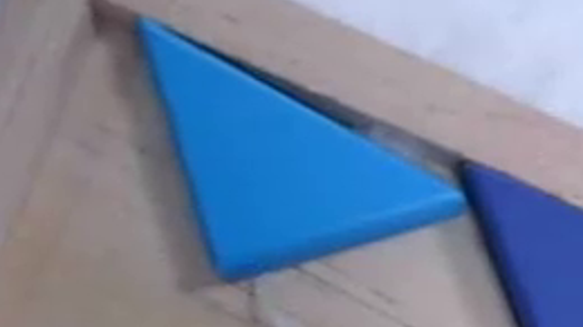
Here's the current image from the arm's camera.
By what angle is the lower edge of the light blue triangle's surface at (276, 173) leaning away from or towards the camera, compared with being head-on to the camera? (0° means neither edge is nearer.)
Towards the camera by 17°

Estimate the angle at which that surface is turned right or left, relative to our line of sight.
Left by 7°

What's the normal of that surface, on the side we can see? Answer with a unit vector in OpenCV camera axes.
(-0.11, -0.29, -0.95)

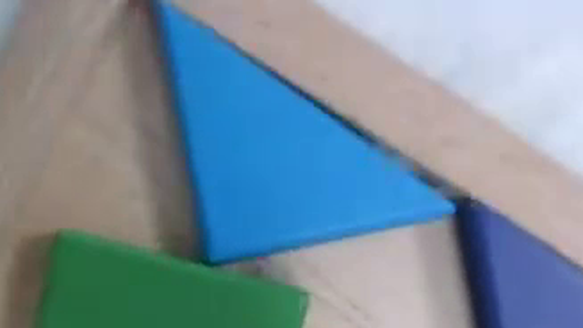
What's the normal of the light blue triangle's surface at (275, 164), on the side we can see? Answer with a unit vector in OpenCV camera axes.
(0.09, -0.15, -0.98)

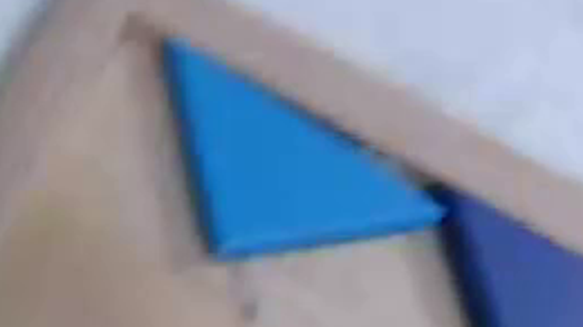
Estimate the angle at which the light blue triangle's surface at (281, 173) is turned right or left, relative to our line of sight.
Right by 8°

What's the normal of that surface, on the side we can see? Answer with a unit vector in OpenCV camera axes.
(0.14, -0.35, -0.93)

